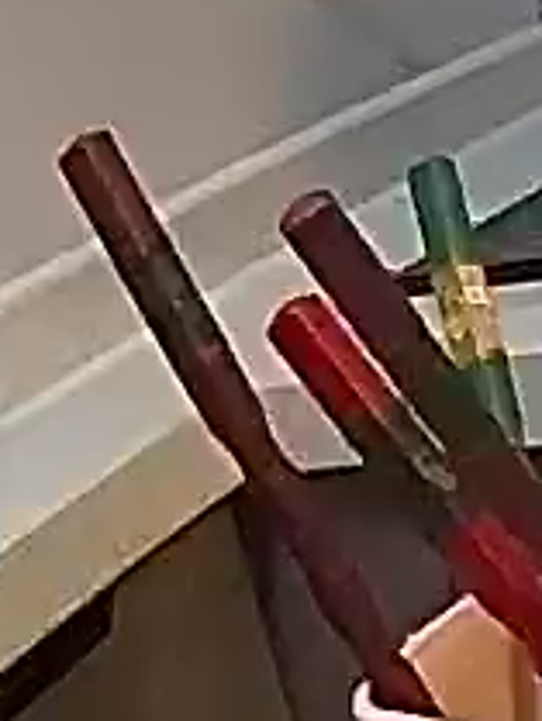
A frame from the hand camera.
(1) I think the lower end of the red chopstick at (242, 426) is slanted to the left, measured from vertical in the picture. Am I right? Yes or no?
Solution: no
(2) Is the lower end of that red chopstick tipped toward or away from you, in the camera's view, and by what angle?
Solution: away from me by 4 degrees
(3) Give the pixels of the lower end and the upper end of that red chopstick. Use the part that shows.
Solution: (418, 713) and (76, 138)
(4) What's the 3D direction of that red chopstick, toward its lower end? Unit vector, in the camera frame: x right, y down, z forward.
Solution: [0.53, 0.85, 0.05]
